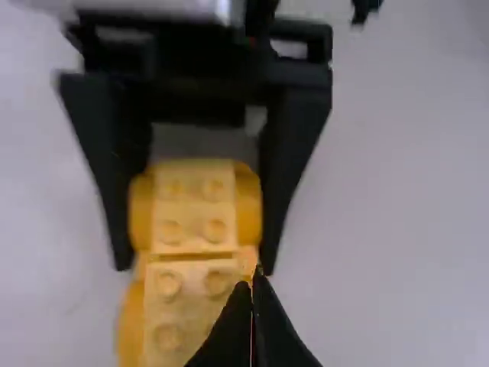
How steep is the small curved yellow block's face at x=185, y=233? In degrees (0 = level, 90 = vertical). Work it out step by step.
Normal (right, down, forward): x=0.05, y=-0.35, z=-0.94
Up: x=0.05, y=-0.43, z=-0.90
Result: 5°.

